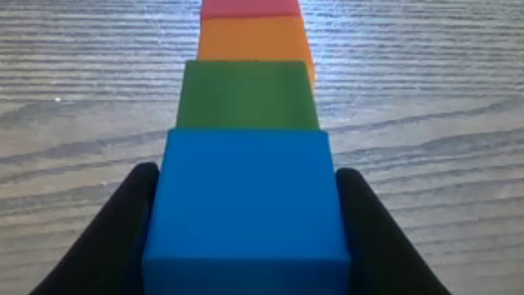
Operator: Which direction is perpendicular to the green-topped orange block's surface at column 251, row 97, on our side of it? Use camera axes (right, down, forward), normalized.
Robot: x=-0.02, y=-0.75, z=-0.66
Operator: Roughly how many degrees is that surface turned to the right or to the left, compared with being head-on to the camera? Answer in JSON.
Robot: {"direction": "left", "degrees": 3}
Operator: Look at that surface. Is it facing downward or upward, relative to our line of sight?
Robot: up
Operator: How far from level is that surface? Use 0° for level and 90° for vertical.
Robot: 85°
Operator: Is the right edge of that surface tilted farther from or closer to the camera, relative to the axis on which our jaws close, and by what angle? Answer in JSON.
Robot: {"direction": "closer", "degrees": 3}
